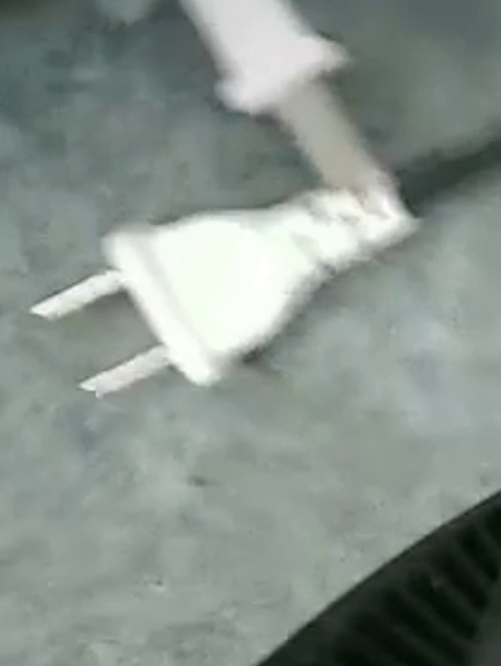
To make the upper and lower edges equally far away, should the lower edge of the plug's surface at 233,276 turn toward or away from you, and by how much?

turn it 5 deg toward me

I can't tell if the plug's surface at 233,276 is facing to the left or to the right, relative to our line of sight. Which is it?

left

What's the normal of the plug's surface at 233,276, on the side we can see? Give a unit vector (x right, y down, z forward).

[-0.14, 0.14, -0.98]

